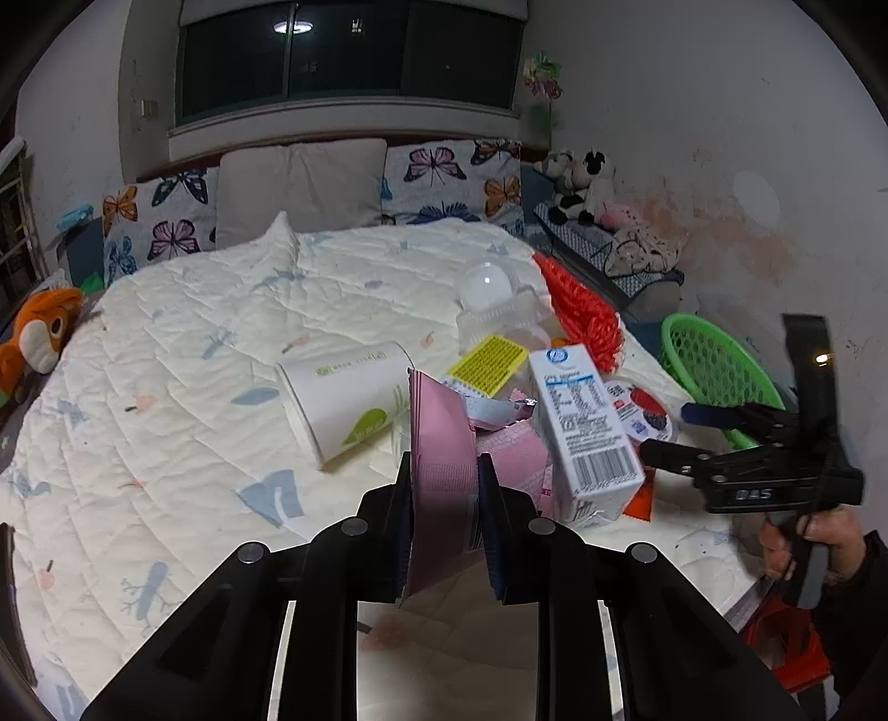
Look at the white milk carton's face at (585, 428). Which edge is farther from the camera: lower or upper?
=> the upper edge
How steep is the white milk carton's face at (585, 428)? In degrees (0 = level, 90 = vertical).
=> 21 deg
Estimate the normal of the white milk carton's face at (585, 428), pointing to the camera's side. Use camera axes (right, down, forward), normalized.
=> x=-0.27, y=-0.67, z=-0.69
